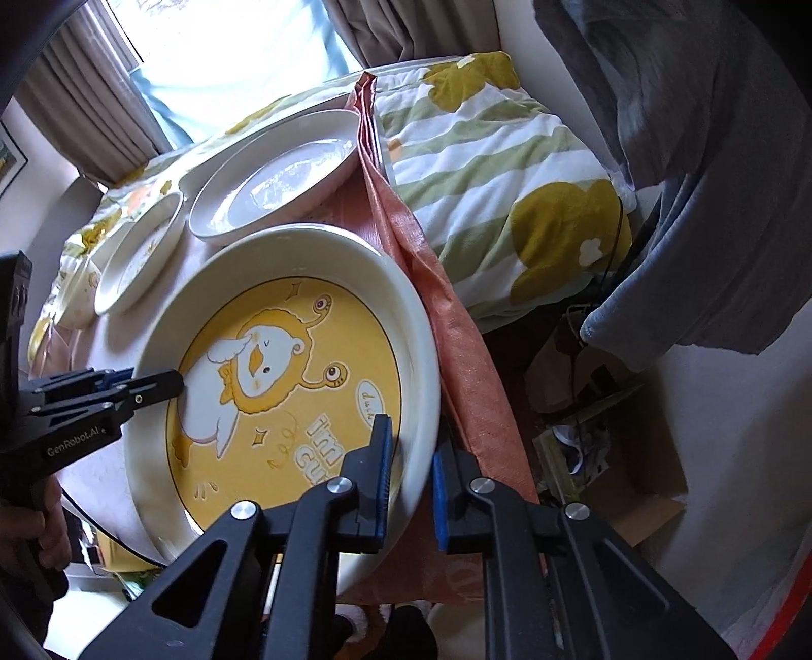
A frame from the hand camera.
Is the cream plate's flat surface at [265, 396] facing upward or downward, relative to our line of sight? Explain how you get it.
Normal (right, down, forward): [-0.18, -0.42, -0.89]
Result: up
